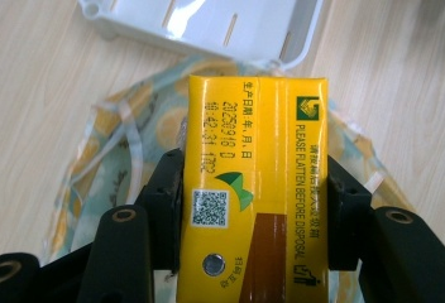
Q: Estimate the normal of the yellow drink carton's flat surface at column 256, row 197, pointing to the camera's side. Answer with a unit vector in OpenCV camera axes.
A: x=0.02, y=-0.13, z=-0.99
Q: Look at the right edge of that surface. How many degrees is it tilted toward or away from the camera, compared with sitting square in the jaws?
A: away from the camera by 1°
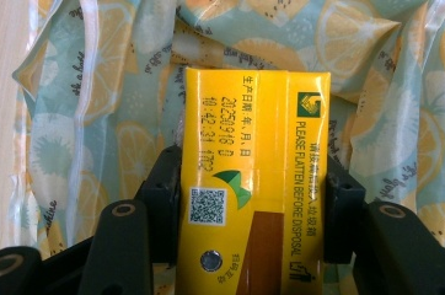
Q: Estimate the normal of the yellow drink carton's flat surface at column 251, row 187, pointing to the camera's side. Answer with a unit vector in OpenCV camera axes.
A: x=0.03, y=-0.02, z=-1.00
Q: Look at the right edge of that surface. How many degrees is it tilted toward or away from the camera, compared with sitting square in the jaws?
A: away from the camera by 1°
